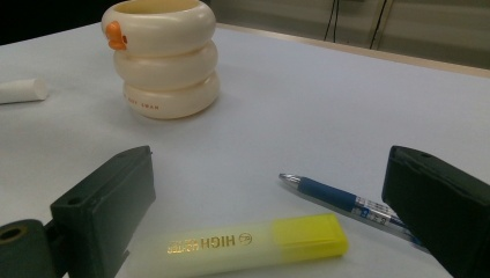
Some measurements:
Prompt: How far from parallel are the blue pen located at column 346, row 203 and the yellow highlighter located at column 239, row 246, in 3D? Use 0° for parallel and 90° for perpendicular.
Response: 37 degrees

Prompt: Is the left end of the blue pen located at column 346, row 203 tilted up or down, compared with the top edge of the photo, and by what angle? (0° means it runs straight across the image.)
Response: Up by 24 degrees

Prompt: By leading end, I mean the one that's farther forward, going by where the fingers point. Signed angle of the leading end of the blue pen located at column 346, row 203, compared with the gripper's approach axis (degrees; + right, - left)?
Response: -62

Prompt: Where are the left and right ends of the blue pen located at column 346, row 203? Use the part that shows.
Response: column 280, row 174 and column 432, row 240

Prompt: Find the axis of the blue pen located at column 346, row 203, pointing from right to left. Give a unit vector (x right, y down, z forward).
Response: x=-0.86, y=-0.35, z=0.37

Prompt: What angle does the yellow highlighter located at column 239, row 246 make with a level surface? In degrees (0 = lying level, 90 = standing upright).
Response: 0 degrees

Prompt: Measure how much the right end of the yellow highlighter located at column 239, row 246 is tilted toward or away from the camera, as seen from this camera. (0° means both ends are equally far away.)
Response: Away from the camera by 2 degrees

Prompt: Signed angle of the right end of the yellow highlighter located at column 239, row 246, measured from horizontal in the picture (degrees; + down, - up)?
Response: -6

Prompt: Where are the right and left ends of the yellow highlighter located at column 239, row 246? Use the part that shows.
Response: column 345, row 234 and column 128, row 258

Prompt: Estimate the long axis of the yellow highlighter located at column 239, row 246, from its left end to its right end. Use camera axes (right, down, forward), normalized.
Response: x=0.99, y=-0.08, z=0.08

